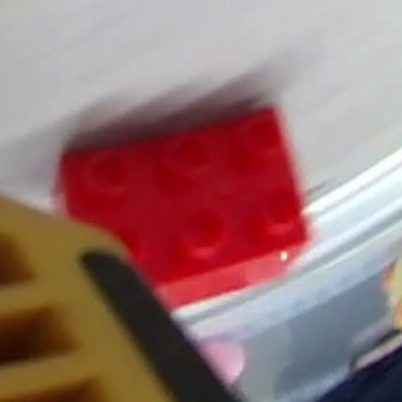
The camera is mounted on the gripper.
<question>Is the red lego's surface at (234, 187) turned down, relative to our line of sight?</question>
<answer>nope</answer>
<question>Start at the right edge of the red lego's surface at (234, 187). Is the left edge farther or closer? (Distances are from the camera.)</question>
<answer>closer</answer>
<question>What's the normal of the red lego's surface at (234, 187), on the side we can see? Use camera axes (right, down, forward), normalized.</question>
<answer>x=0.47, y=-0.39, z=-0.79</answer>
